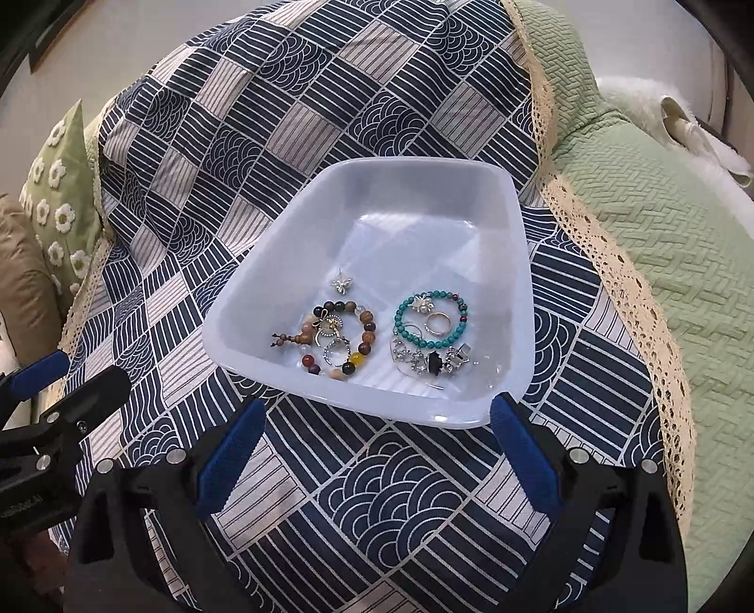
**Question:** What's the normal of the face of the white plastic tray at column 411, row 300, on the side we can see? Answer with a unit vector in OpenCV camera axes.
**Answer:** (-0.13, -0.64, -0.76)

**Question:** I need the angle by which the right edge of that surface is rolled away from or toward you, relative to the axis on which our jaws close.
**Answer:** Toward by 8°.

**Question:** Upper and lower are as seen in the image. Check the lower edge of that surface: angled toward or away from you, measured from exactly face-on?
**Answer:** Toward.

